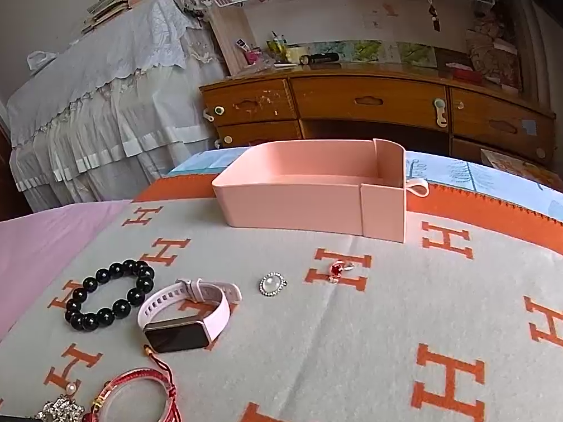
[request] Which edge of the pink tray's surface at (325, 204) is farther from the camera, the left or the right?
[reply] the left edge
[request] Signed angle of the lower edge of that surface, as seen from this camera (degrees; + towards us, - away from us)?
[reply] -28
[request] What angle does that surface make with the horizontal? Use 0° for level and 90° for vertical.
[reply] 90 deg
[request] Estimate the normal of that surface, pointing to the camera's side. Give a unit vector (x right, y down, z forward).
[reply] (-0.32, 0.49, -0.81)
